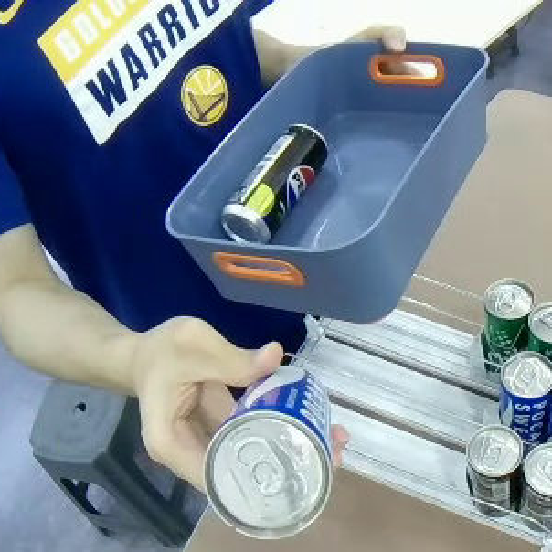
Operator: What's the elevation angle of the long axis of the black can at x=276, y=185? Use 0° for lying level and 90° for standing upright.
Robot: 1 deg.
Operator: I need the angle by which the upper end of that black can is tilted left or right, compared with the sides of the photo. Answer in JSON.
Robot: {"direction": "right", "degrees": 37}
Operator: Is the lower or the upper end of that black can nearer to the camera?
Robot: The lower end.
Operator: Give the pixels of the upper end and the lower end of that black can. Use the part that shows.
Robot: x=319, y=132 and x=236, y=240
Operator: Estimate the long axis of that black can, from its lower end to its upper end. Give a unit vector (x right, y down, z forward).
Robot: (0.47, -0.74, 0.48)
